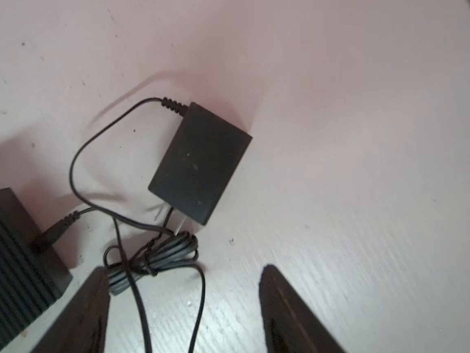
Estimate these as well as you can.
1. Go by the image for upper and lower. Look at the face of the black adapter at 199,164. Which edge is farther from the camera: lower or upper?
The lower edge.
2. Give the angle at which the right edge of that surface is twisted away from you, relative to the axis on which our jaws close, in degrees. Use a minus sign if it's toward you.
-11
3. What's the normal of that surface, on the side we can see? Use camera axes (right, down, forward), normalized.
(0.01, 0.18, -0.98)
